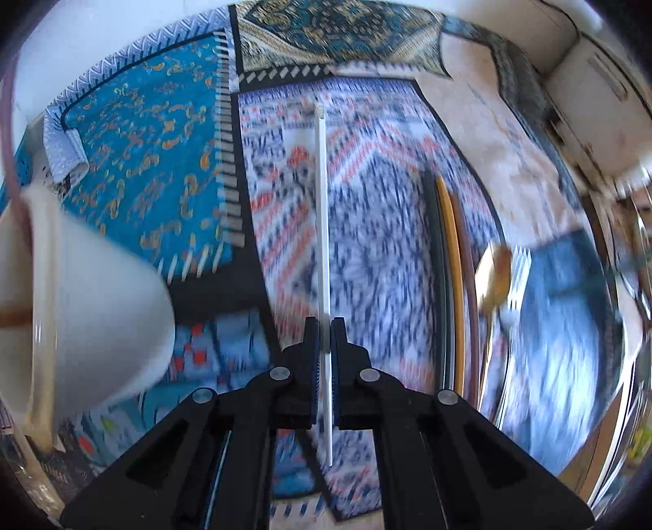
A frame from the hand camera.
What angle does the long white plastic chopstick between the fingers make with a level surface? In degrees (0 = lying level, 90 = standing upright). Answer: 3°
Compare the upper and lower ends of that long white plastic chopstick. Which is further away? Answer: upper
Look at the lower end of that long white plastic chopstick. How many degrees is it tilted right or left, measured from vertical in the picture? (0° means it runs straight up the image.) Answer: right by 1°
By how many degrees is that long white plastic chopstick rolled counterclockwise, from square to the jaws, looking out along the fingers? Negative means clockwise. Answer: 2
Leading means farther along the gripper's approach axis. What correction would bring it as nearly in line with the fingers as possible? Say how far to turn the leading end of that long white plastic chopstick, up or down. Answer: turn it down by 63°
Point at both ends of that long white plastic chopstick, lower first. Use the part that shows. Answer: 328,466 and 320,102
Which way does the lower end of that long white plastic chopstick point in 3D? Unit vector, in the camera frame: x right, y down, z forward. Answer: (0.02, 0.98, -0.19)
